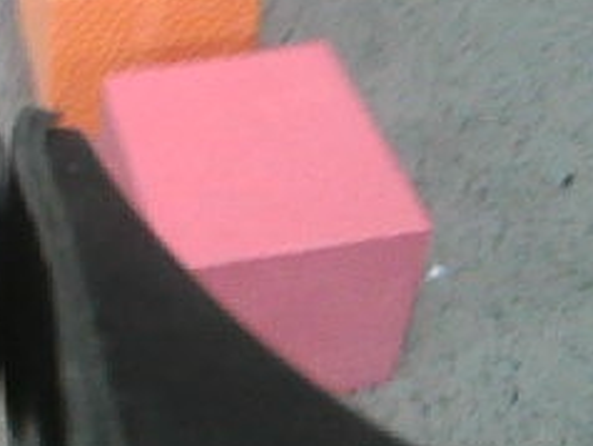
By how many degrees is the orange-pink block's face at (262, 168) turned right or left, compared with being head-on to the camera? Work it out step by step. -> Normal (right, down, forward): (0.12, -0.63, -0.77)
Result: Right by 7 degrees
